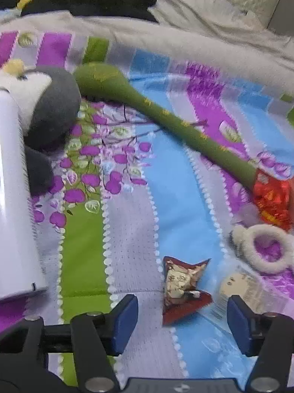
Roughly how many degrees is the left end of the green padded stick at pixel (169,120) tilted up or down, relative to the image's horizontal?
33 degrees up
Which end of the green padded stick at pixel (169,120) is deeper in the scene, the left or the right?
the left end
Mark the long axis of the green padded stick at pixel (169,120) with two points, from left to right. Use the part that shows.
(77,67) and (257,183)
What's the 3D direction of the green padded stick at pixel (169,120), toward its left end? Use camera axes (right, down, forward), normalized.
(-0.75, -0.59, 0.31)
